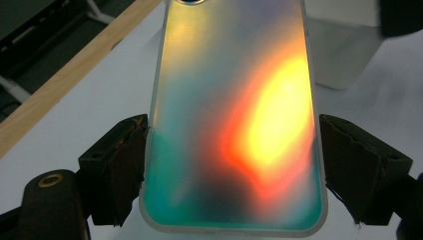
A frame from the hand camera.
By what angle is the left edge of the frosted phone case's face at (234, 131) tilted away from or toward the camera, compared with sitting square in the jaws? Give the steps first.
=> Normal (right, down, forward): (-0.08, -0.27, -0.96)
Line between the fingertips: (1.00, 0.00, 0.00)
Result: 5° away from the camera
